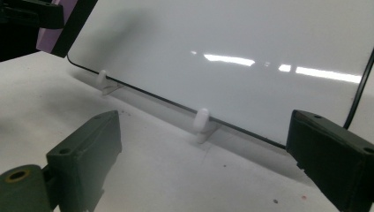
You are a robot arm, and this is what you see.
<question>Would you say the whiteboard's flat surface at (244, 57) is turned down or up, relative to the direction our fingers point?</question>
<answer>Up.</answer>
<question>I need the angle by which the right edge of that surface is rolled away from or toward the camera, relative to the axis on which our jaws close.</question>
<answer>Toward by 30°.</answer>
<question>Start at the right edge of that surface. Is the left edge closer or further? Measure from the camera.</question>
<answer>Further.</answer>
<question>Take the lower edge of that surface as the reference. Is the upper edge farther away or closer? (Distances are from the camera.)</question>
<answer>Farther away.</answer>
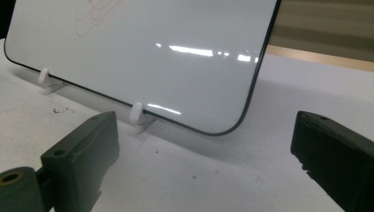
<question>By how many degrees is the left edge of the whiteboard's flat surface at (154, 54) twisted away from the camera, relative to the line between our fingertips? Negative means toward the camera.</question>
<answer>22</answer>
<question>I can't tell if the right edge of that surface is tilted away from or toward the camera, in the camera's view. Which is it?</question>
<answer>Toward.</answer>
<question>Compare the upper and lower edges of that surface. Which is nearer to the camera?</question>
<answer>Lower.</answer>
